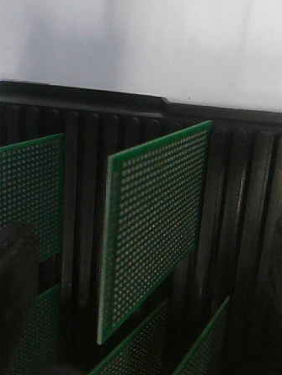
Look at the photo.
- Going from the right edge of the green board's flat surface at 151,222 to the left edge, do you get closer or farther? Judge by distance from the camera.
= Closer
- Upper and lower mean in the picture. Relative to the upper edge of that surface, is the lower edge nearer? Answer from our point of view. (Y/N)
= N
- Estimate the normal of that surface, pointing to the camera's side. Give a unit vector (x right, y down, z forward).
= (0.87, 0.21, -0.44)
